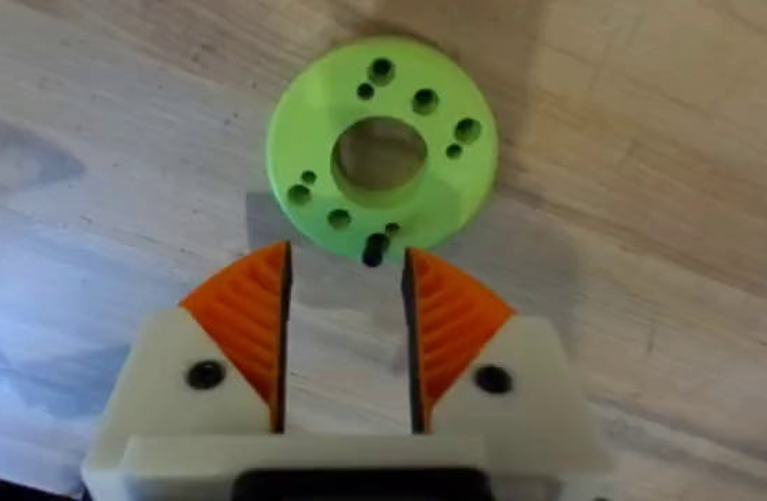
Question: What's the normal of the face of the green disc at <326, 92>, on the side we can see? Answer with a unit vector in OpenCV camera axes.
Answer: [0.01, 0.50, -0.87]

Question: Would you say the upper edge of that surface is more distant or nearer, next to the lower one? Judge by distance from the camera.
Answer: Nearer

